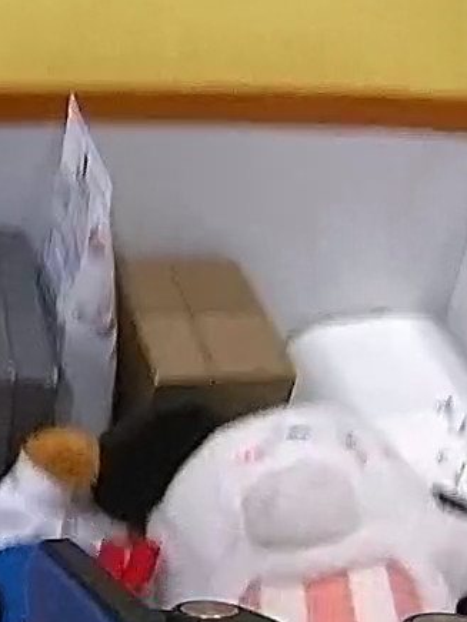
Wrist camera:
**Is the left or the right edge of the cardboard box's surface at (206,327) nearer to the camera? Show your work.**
Normal (right, down, forward): x=0.20, y=-0.80, z=-0.56
Result: the left edge

